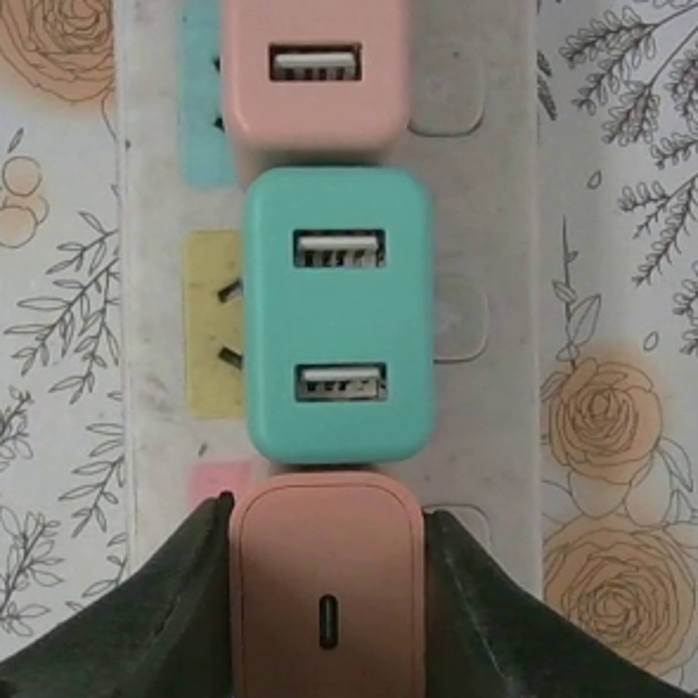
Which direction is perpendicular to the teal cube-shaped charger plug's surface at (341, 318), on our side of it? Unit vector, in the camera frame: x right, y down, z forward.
x=0.10, y=-0.03, z=-0.99
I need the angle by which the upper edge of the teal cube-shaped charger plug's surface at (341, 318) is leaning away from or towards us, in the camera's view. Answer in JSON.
{"direction": "away", "degrees": 4}
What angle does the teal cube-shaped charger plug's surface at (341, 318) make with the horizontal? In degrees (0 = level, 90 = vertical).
1°
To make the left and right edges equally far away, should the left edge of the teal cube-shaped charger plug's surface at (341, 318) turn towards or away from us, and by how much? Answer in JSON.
{"turn": "away", "degrees": 5}
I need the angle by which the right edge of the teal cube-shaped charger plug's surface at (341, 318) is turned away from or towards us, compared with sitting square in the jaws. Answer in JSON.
{"direction": "away", "degrees": 5}
